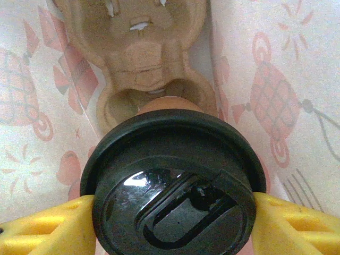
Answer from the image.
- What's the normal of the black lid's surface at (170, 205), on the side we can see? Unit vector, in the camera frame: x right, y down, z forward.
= (-0.02, 0.34, -0.94)
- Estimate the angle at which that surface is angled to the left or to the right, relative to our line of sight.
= 1° to the left
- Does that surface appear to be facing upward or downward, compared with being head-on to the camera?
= downward
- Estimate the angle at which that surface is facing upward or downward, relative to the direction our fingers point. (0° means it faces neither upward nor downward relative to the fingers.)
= 6° upward
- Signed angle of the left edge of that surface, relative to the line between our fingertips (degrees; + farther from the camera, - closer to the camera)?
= 1
